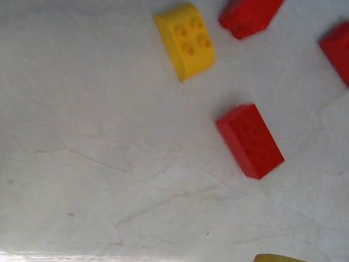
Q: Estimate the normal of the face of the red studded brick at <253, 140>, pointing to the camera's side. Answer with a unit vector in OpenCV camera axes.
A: [0.37, 0.04, -0.93]
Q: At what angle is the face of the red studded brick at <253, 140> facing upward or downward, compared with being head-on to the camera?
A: down by 5°
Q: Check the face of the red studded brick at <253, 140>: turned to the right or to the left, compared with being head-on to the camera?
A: right
